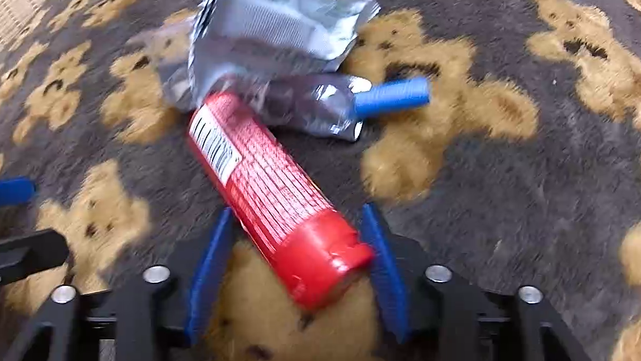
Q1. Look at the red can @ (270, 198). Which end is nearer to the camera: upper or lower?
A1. The lower end.

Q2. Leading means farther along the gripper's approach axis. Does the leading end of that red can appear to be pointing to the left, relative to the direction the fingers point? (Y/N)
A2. Y

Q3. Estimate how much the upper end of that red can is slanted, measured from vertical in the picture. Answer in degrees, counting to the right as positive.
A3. -36

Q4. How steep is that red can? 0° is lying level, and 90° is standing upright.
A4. 6 degrees.

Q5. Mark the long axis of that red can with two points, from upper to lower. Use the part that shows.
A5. (202, 101) and (343, 292)

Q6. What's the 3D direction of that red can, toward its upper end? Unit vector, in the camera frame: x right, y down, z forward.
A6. x=-0.61, y=-0.71, z=0.36

